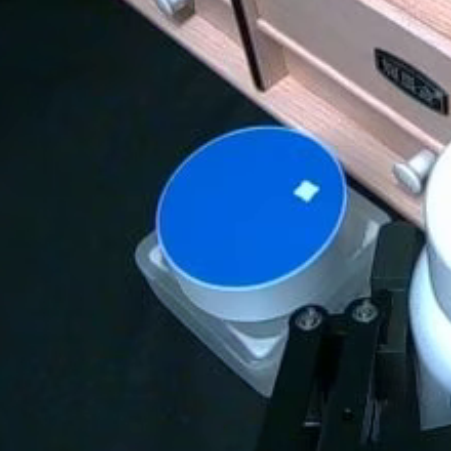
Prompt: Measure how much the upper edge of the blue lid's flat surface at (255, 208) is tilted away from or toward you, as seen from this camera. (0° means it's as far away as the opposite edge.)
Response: 34° away from me

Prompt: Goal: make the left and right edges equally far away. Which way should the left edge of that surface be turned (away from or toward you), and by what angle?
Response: Turn it 15° toward me

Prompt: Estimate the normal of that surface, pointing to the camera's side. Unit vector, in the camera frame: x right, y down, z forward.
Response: [-0.24, -0.54, -0.81]

